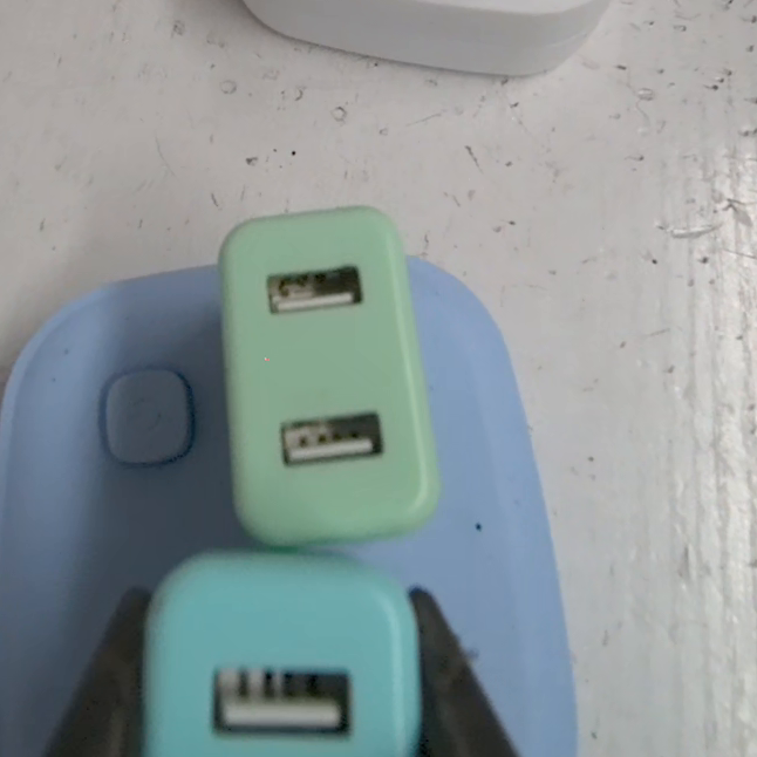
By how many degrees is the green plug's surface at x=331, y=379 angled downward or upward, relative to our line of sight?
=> 8 degrees up
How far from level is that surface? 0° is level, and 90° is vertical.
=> 1 degree
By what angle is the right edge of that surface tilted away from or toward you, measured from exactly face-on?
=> 1 degree away
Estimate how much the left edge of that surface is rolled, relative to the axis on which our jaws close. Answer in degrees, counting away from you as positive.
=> 4
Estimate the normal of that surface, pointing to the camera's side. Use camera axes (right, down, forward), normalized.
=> [0.07, -0.14, -0.99]
